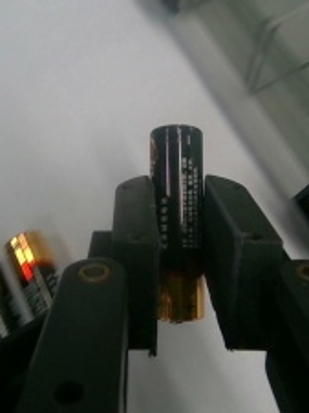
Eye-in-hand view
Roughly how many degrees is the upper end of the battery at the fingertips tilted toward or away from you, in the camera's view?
3 deg away
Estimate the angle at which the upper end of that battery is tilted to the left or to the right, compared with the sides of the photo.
3 deg left
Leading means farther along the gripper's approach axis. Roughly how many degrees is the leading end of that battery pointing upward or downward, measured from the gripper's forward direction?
65 deg up
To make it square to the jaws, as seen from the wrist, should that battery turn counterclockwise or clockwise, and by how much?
turn it 2 deg CW
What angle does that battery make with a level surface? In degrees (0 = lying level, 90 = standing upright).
8 deg
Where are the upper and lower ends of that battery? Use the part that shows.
x=175, y=125 and x=184, y=322
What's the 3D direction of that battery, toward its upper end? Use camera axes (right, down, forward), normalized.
x=-0.04, y=-1.00, z=0.09
